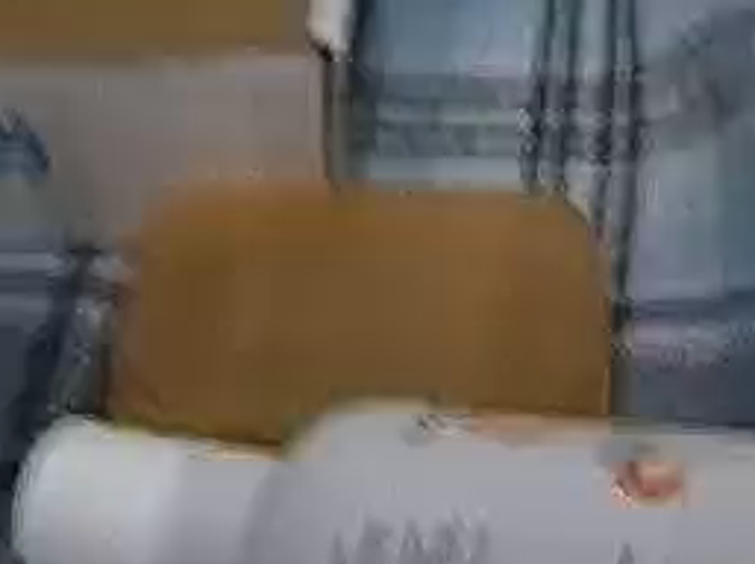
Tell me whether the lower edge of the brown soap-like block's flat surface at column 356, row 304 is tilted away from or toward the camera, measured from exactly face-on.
Toward.
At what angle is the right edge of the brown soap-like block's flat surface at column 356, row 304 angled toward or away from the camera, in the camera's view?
5° toward.
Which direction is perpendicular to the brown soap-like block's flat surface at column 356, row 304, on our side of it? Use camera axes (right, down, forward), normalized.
(-0.06, -0.58, -0.81)
